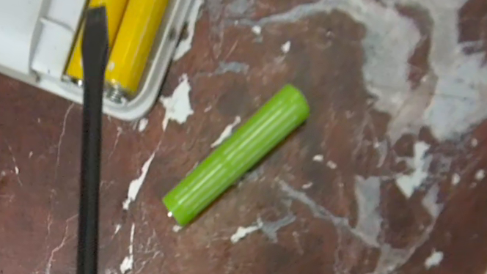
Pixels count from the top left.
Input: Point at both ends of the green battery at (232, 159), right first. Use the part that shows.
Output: (302, 95) and (171, 215)
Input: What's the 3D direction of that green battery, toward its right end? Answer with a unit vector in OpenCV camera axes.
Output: [0.76, -0.64, 0.11]
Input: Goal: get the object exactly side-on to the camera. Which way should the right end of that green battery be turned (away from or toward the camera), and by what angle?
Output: turn it toward the camera by 4 degrees
